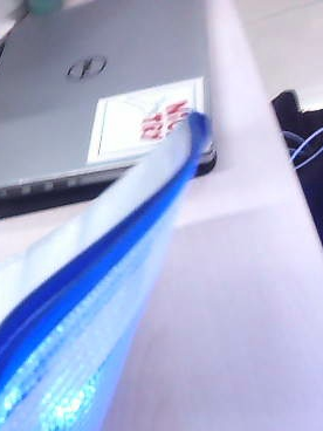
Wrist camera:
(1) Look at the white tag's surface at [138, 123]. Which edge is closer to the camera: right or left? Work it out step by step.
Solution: Normal (right, down, forward): [-0.19, -0.71, -0.68]
Result: Right.
